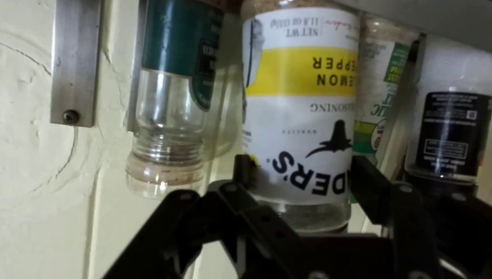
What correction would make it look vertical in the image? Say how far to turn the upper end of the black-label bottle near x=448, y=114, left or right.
turn it 3 deg left
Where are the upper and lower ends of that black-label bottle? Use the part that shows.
x=452, y=30 and x=444, y=193
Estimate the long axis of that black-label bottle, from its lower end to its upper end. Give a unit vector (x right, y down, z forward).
[0.04, -1.00, -0.01]
